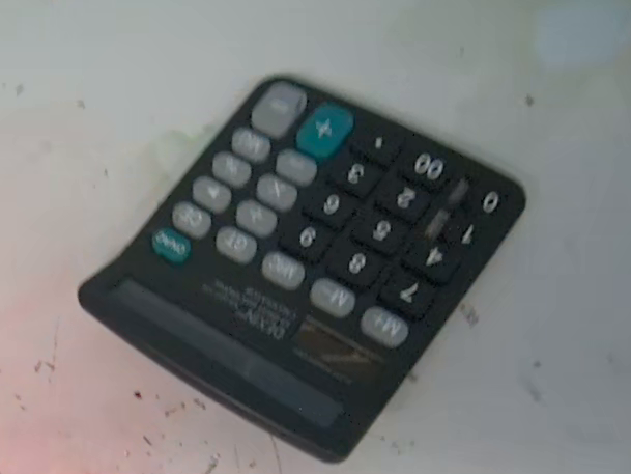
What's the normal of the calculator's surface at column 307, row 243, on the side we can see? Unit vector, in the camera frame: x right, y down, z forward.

x=0.17, y=-0.60, z=-0.78

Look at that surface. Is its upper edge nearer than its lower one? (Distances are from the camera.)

No.

